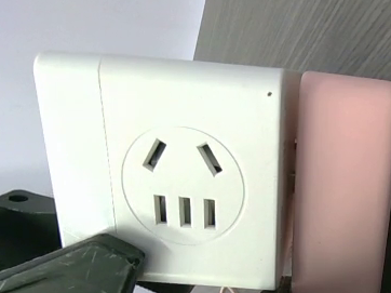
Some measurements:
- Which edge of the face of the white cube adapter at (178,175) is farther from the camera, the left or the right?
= The left edge.
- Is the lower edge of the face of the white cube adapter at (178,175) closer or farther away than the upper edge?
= Farther away.
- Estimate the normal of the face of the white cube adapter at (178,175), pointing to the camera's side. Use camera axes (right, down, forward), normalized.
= [-0.30, 0.19, -0.94]
